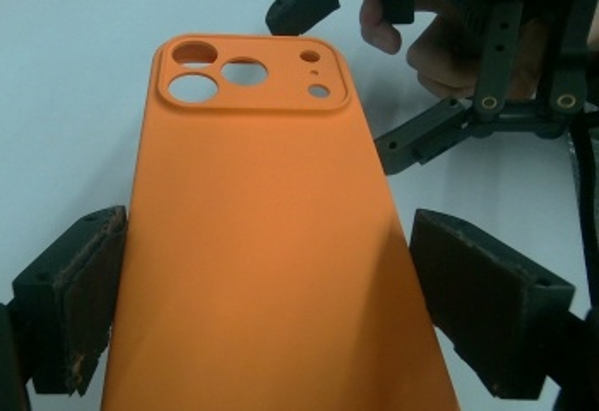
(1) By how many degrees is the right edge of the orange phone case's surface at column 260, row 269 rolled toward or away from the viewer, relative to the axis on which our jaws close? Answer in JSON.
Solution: {"direction": "away", "degrees": 4}
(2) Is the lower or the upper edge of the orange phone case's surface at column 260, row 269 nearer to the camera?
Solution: Lower.
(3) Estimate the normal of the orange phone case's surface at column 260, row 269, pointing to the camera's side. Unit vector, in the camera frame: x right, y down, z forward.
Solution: x=0.21, y=-0.52, z=-0.83
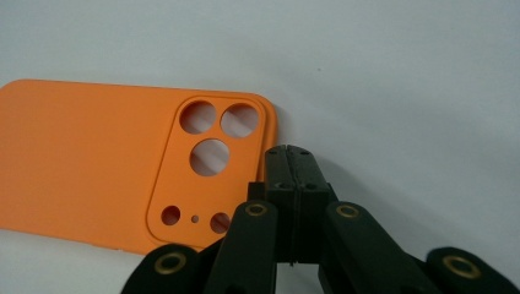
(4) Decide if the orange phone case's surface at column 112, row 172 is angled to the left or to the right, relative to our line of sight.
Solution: Left.
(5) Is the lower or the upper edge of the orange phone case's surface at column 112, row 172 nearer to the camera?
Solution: Lower.
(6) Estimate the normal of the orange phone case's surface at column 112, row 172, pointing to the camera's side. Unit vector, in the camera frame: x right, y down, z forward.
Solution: x=-0.14, y=-0.33, z=-0.93
